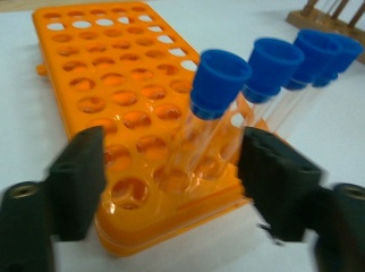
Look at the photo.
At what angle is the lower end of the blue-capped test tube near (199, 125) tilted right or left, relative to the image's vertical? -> Left by 24°.
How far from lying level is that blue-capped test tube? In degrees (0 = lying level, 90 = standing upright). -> 84°.
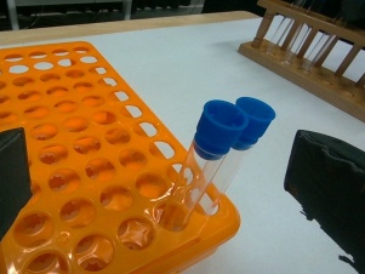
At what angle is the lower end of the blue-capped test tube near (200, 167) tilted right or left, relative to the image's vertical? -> Left by 27°.
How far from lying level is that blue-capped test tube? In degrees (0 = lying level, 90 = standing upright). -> 86°.
